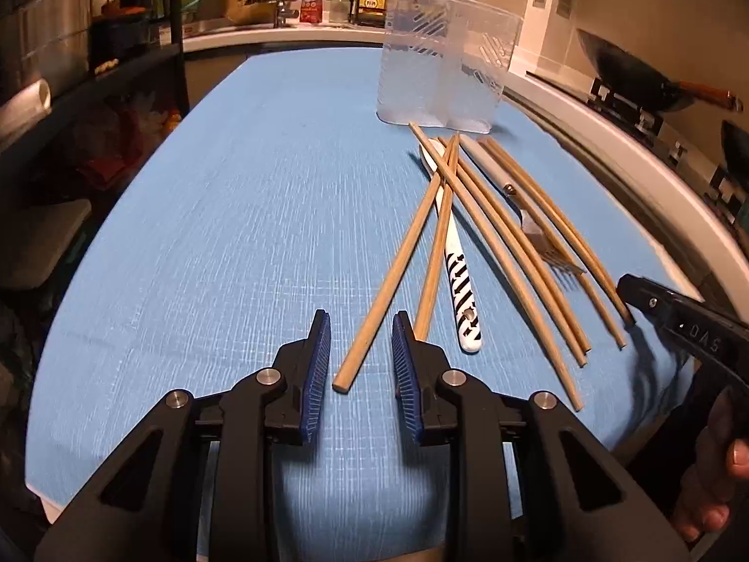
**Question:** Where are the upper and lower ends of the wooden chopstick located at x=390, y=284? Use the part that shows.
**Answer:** x=439, y=174 and x=337, y=391

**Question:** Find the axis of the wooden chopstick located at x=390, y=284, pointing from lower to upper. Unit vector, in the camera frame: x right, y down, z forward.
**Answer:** (0.36, -0.71, 0.60)

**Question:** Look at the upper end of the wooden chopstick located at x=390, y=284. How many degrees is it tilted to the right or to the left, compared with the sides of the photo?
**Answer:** right by 25°

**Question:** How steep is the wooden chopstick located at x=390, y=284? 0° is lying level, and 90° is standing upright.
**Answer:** 1°

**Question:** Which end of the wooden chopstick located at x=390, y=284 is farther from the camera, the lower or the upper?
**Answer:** upper

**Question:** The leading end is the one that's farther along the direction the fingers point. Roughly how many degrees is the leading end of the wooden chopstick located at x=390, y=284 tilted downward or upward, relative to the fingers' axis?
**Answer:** up by 28°

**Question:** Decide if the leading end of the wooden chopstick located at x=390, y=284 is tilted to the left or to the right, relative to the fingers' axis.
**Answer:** right

